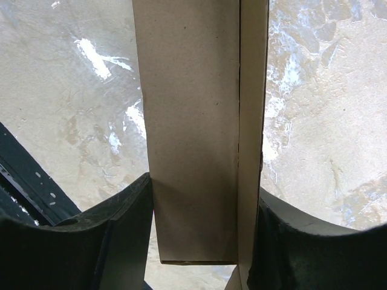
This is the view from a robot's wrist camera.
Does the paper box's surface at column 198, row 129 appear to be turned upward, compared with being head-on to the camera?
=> no
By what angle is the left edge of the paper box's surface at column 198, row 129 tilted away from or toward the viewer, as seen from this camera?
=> away from the viewer by 4 degrees
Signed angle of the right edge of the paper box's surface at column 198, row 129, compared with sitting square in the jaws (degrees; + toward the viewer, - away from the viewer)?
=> 4
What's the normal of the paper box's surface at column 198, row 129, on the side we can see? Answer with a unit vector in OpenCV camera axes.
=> x=-0.09, y=0.27, z=-0.96
